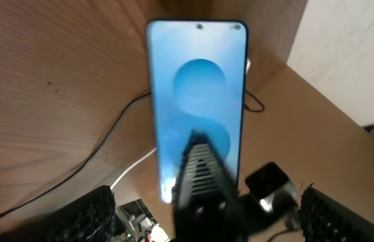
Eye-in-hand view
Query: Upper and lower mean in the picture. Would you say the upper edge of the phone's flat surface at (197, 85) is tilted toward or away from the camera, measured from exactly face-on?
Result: toward
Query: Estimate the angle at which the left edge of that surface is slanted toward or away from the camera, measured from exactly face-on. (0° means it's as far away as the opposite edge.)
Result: 8 degrees toward
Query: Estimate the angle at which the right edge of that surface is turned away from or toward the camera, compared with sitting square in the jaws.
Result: 11 degrees away
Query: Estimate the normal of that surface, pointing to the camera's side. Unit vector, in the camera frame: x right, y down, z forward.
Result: [0.09, 0.38, -0.92]
